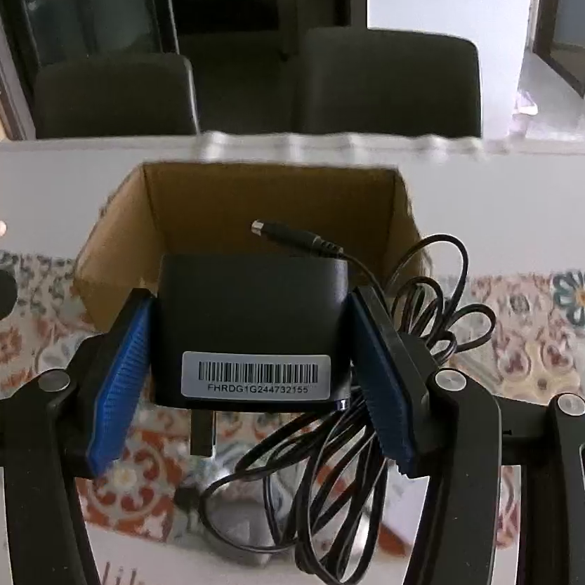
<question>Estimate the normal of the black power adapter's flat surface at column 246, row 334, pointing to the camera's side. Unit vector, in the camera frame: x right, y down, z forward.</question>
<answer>[0.12, -0.14, -0.98]</answer>
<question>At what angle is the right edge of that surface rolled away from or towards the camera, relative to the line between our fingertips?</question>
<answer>away by 1 degree</answer>
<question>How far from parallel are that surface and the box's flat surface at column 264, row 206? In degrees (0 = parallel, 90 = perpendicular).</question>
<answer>59 degrees</answer>
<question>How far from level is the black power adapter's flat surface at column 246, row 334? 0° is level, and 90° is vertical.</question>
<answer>32 degrees</answer>
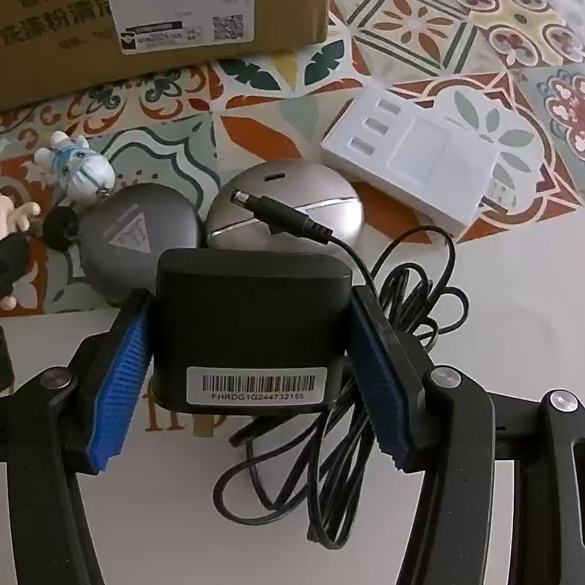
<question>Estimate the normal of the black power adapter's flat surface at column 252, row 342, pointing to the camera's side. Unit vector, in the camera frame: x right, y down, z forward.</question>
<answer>[0.16, 0.10, -0.98]</answer>
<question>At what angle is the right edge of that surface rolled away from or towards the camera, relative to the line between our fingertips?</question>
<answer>away by 3 degrees</answer>
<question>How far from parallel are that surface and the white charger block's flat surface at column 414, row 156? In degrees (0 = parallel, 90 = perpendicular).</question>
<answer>24 degrees</answer>
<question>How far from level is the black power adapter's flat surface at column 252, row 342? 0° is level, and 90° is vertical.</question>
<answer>25 degrees</answer>
